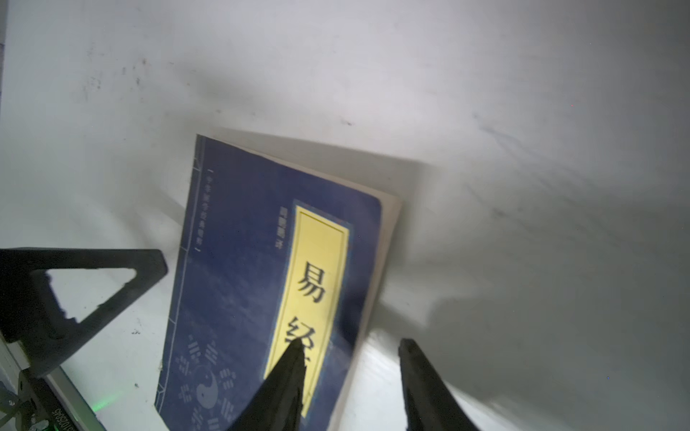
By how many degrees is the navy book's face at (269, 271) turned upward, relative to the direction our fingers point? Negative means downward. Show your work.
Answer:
Normal (right, down, forward): [-0.46, 0.09, -0.88]
Fingers: [0.01, -0.46, 0.89]
Result: 21
